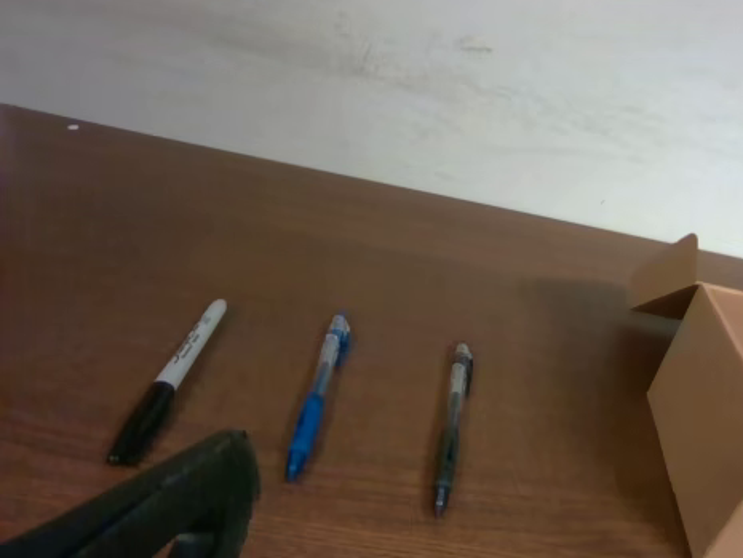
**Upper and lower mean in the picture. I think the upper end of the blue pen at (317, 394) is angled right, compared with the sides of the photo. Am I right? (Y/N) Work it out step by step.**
Ends: upper (344, 316); lower (289, 480)
Result: Y

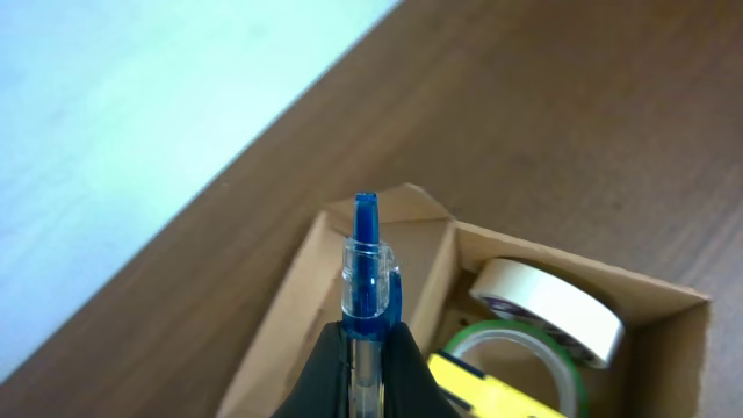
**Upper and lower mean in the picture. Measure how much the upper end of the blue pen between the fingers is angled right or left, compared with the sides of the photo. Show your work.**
Ends: upper (368, 193); lower (369, 417)
Result: 0°.

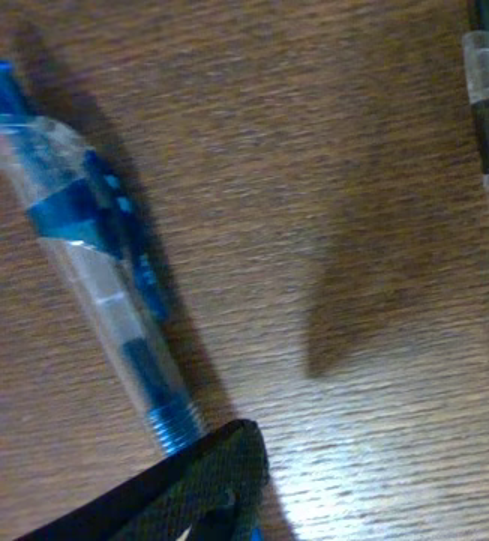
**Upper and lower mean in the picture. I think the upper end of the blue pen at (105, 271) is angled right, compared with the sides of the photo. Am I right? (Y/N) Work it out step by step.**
Ends: upper (5, 60); lower (185, 447)
Result: N

